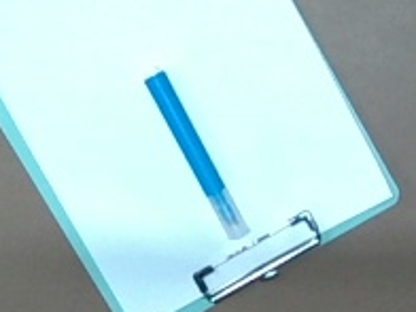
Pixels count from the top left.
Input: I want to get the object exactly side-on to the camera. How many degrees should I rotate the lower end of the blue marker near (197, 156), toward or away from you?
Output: Turn it 7° toward me
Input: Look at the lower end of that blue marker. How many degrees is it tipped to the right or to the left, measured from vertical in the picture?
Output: 29° right
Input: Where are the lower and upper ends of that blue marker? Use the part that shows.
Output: (241, 237) and (152, 75)
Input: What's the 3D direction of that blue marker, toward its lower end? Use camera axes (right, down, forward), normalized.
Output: [0.47, 0.87, 0.12]
